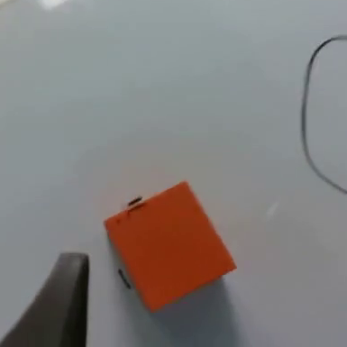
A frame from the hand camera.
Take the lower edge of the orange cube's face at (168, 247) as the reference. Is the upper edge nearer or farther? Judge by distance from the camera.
farther
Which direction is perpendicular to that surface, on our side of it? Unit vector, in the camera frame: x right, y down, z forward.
x=0.04, y=-0.35, z=-0.94
